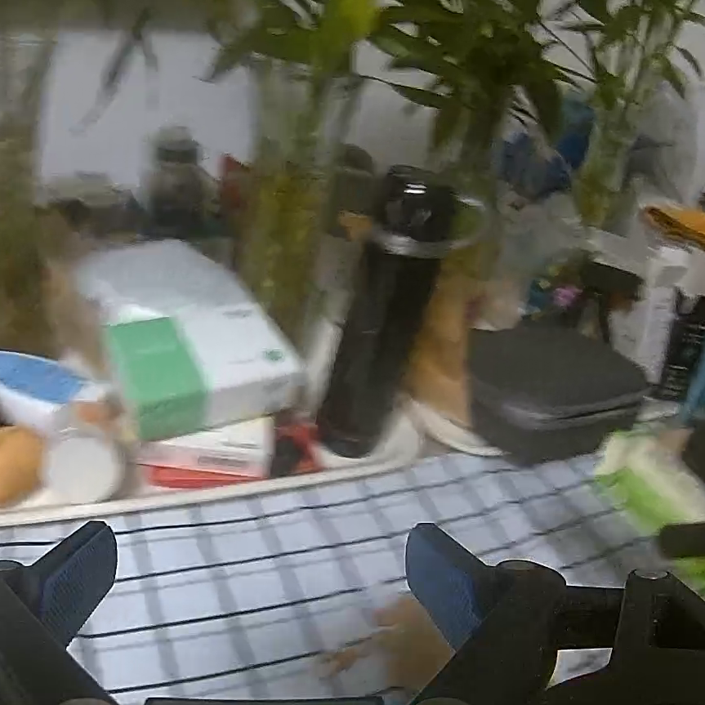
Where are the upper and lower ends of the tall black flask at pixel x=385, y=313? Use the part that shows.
x=426, y=171 and x=341, y=455

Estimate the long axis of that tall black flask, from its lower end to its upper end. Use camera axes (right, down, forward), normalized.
[0.24, -0.84, -0.49]

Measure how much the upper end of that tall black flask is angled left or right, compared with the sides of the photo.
17° right

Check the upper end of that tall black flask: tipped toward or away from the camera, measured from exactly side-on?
toward the camera

